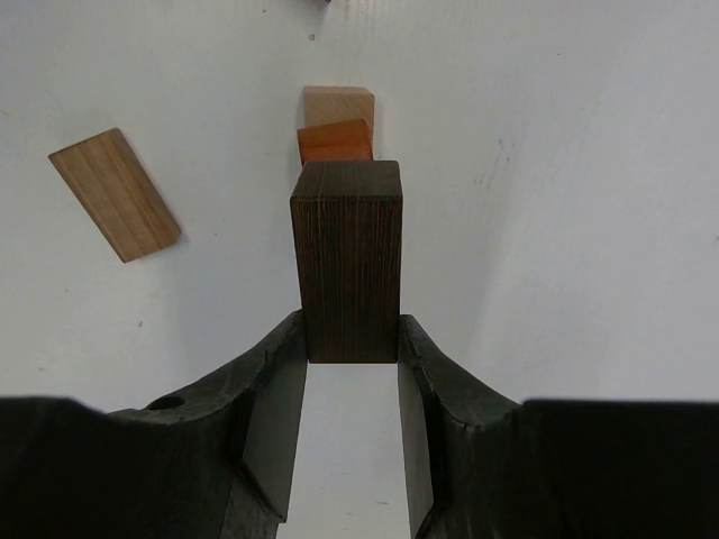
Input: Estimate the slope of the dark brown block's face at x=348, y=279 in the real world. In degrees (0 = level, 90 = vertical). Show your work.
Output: Normal (right, down, forward): [0.00, 0.54, -0.84]
Up: [0.11, 0.47, -0.88]
Result: 8°
